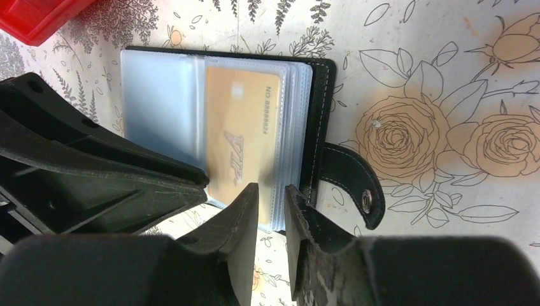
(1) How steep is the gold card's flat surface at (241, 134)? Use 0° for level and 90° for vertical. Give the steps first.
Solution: Normal (right, down, forward): (-0.59, 0.23, -0.77)
Up: (-0.50, 0.20, -0.84)
Result: 7°
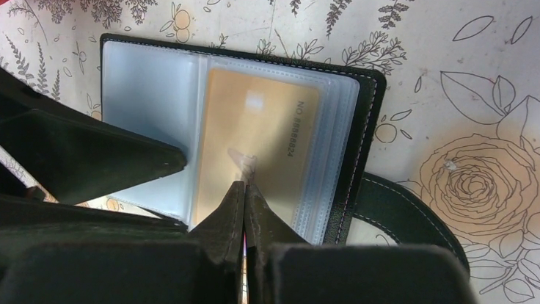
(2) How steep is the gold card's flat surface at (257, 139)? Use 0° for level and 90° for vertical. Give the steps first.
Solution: Normal (right, down, forward): (-0.39, 0.18, -0.90)
Up: (-0.41, 0.19, -0.89)
Result: 1°
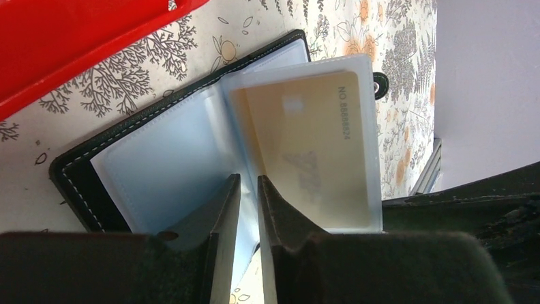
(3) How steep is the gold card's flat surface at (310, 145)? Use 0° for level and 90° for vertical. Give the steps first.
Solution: Normal (right, down, forward): (-0.31, 0.51, -0.80)
Up: (0.79, 0.10, -0.61)
Result: 73°
